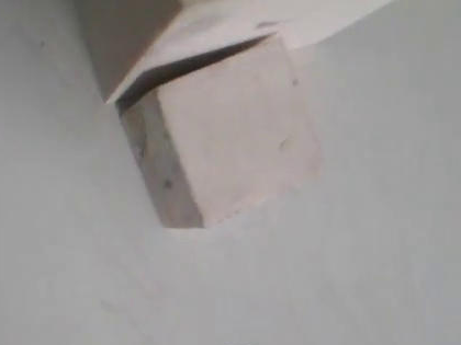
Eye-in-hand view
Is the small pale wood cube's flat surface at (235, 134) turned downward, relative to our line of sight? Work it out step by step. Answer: Normal (right, down, forward): x=0.37, y=-0.08, z=-0.93
Result: no
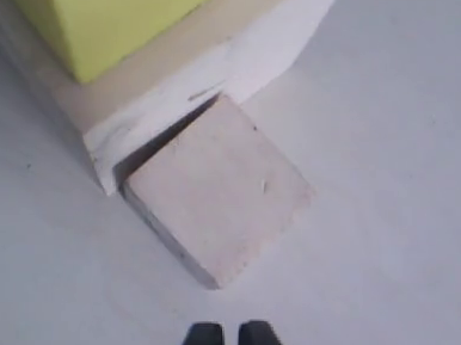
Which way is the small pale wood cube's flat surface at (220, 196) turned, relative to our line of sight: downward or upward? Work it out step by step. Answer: Normal (right, down, forward): x=0.12, y=-0.19, z=-0.97
Result: up
